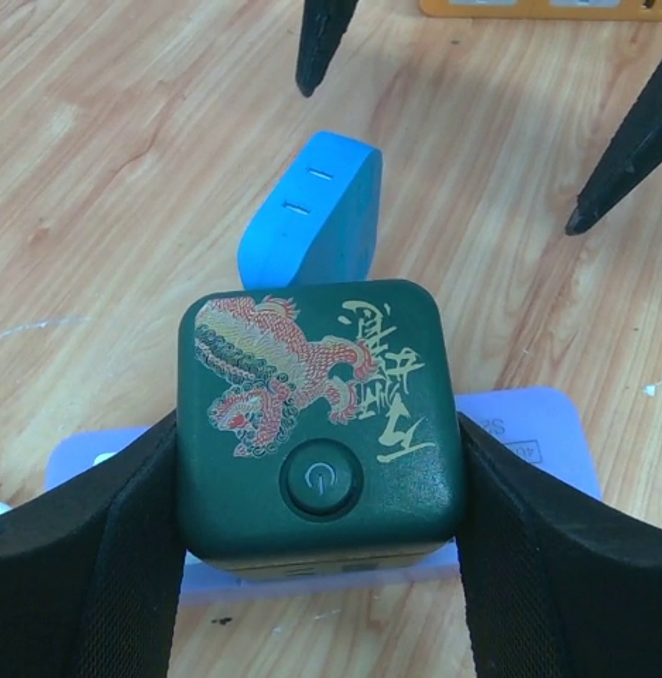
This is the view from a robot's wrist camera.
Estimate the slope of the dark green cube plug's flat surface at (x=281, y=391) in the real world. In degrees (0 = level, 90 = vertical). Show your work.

Normal (right, down, forward): (-0.01, -0.31, -0.95)
Up: (-0.01, -0.45, -0.89)
Result: 9 degrees

